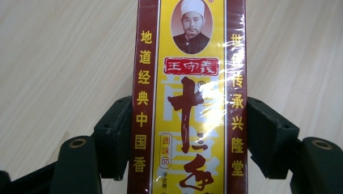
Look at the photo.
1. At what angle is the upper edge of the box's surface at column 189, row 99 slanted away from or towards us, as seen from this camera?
6 degrees away
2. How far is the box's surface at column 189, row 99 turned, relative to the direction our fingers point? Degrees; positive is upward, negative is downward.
25
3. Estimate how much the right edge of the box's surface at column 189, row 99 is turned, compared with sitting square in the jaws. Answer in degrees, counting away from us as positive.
1
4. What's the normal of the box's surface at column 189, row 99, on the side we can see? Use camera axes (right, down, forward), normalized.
x=0.01, y=-0.13, z=-0.99
